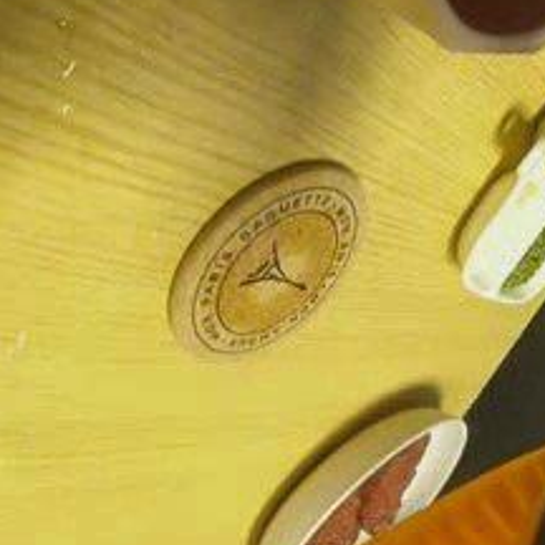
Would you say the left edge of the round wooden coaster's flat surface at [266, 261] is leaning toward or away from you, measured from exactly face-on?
Toward.

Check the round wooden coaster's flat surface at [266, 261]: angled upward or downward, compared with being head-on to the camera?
Down.

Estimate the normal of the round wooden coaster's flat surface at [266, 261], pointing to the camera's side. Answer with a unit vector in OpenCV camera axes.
[0.66, 0.55, -0.51]

